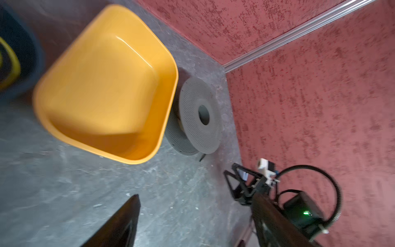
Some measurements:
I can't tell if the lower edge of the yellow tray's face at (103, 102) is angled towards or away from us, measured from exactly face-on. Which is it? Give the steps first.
Normal (right, down, forward): (0.79, -0.18, -0.58)
Result: towards
